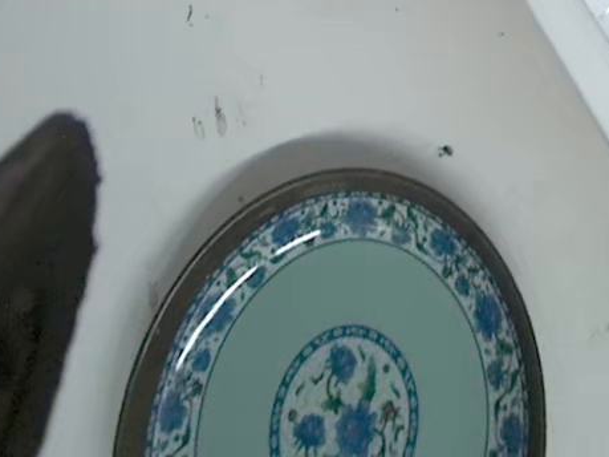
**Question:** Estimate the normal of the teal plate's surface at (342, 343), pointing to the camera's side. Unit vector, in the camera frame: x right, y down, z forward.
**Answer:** x=-0.20, y=-0.04, z=-0.98

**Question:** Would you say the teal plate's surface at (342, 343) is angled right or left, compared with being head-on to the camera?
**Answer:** left

